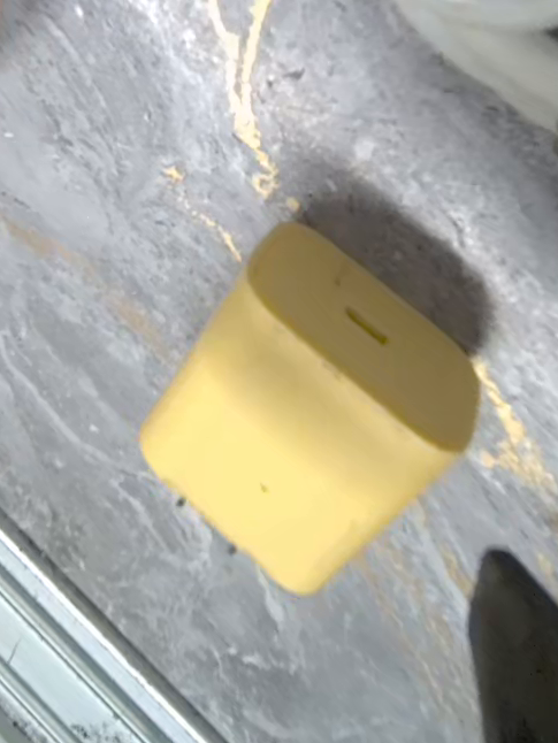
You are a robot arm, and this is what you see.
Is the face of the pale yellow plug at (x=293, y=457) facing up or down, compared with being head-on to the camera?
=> Down
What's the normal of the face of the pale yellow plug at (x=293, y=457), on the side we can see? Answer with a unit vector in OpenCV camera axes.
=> (-0.31, 0.51, -0.80)
